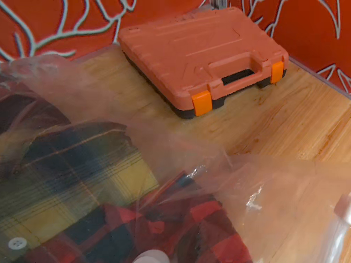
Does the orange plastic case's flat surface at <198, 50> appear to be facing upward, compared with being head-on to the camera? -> Yes.
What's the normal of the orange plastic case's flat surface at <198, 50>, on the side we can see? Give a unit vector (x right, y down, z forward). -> (-0.16, -0.66, -0.74)
